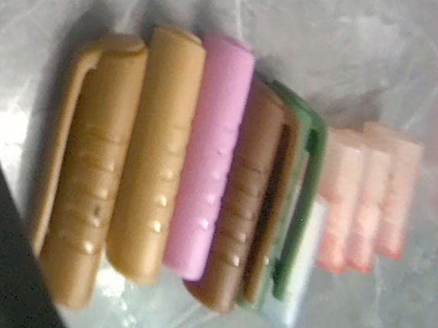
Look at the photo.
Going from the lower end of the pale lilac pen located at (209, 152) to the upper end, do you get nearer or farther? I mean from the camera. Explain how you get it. Ends: upper (237, 41); lower (178, 275)
Axis, lower to upper (right, down, forward): (0.33, -0.92, -0.22)
Result: nearer
